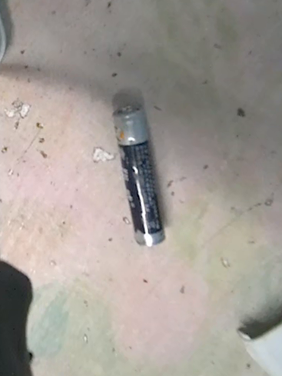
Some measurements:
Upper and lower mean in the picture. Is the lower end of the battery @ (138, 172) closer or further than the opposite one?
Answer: further
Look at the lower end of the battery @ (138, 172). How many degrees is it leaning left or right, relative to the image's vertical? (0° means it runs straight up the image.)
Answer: right by 10°
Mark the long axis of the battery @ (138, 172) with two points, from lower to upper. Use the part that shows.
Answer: (152, 245) and (126, 101)
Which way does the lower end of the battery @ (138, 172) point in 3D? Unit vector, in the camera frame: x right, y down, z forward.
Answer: [0.15, 0.93, 0.32]
